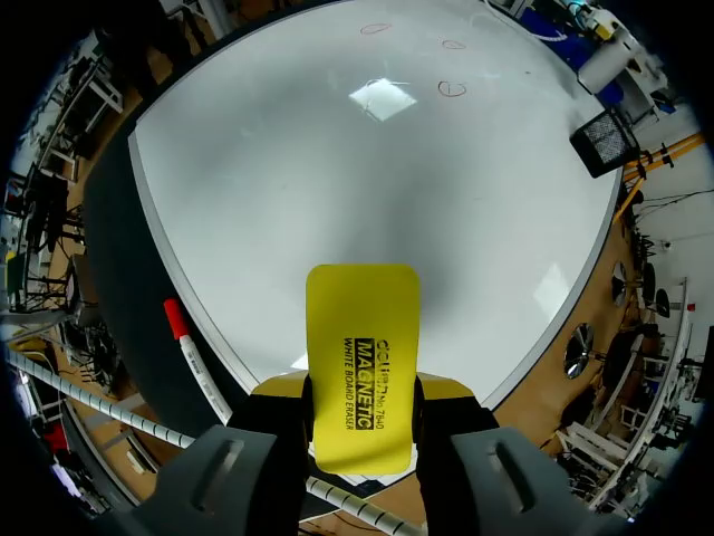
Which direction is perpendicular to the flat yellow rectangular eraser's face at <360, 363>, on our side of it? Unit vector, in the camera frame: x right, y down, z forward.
x=-0.03, y=-0.16, z=-0.99
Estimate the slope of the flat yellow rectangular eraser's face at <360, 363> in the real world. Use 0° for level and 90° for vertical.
5°.
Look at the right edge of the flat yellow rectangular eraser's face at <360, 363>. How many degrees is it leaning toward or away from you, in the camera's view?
Toward by 1°.
